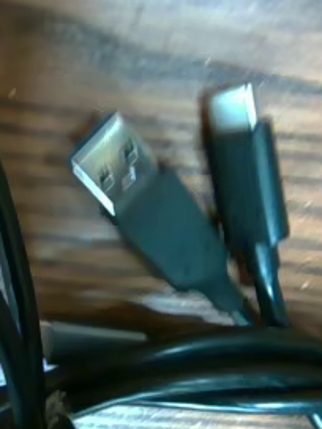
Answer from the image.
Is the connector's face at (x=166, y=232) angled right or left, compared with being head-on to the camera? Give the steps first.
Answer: Normal (right, down, forward): [0.30, 0.29, -0.91]
Result: Right.
